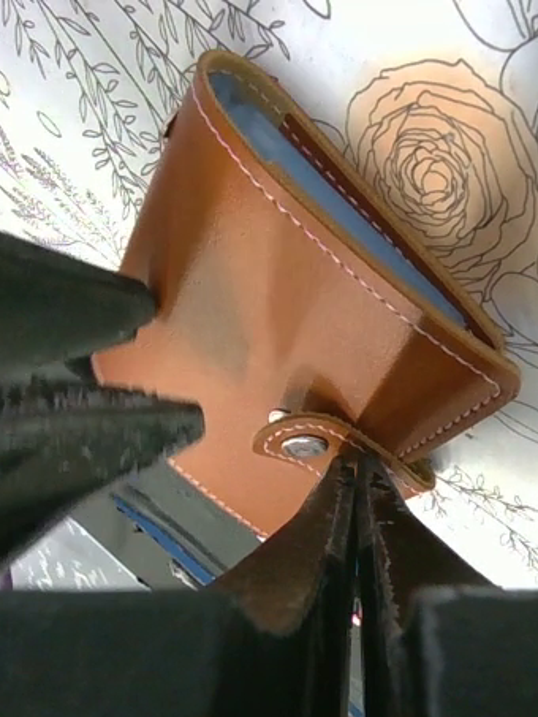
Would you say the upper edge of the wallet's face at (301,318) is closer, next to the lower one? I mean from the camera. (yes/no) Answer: Yes
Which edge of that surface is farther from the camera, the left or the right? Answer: Left
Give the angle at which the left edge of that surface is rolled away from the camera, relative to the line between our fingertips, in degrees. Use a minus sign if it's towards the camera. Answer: 29
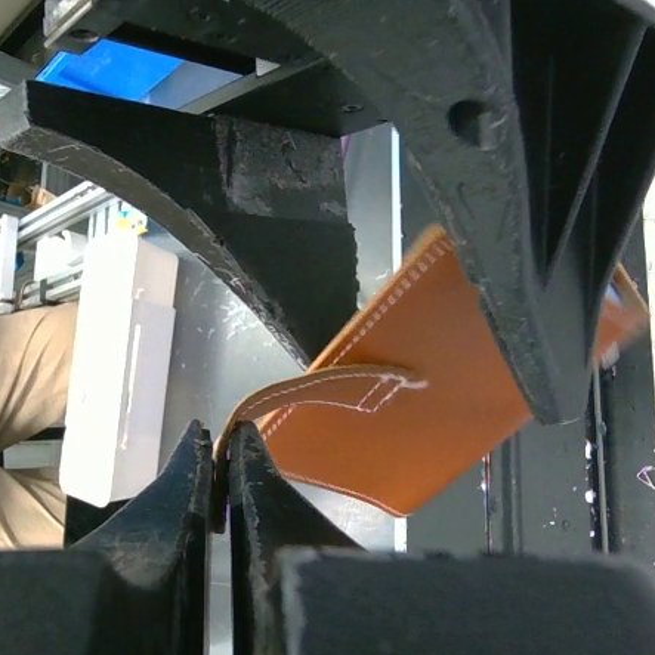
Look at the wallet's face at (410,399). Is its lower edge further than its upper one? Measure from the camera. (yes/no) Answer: Yes
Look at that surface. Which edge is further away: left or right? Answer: Right
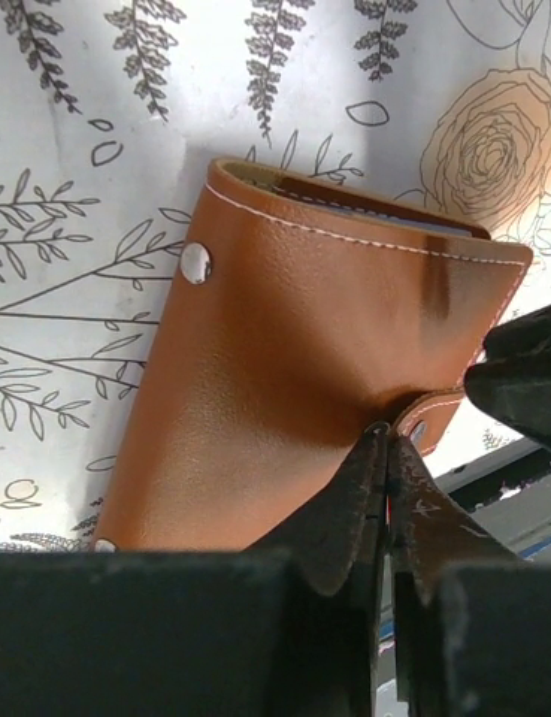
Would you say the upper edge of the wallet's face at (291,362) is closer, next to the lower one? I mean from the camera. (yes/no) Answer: Yes
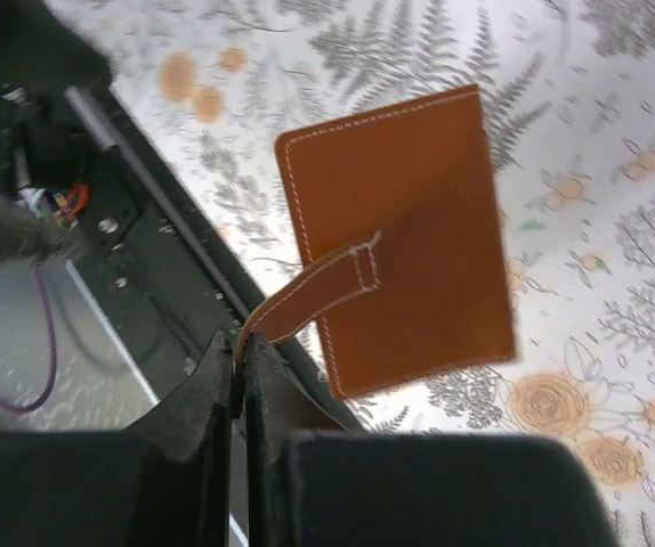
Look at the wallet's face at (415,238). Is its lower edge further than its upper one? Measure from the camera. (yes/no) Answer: Yes
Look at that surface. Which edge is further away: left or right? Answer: Right
